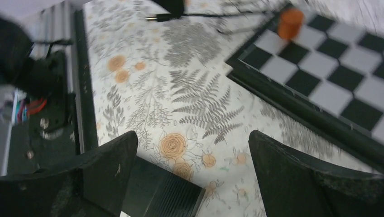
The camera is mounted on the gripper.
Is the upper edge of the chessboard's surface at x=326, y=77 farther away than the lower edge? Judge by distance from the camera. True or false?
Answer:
true
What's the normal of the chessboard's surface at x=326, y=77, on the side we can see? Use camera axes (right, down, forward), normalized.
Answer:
x=-0.21, y=-0.45, z=-0.87
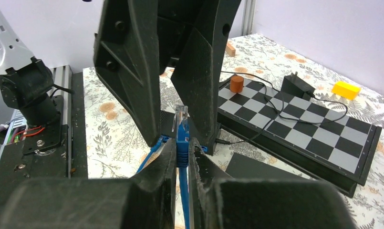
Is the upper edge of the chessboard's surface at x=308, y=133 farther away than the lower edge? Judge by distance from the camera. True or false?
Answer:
true
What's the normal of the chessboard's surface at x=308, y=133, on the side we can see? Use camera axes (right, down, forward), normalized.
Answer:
x=-0.02, y=-0.76, z=-0.65
